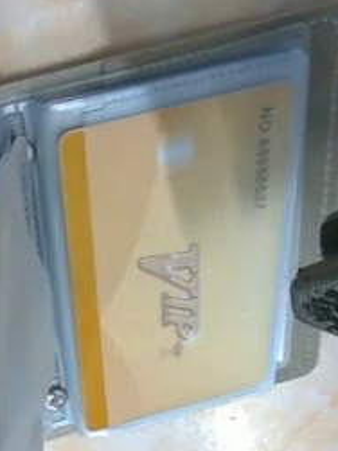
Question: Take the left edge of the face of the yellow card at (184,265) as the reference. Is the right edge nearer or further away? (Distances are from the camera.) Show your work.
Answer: Normal (right, down, forward): [0.40, 0.43, -0.81]
Result: further away

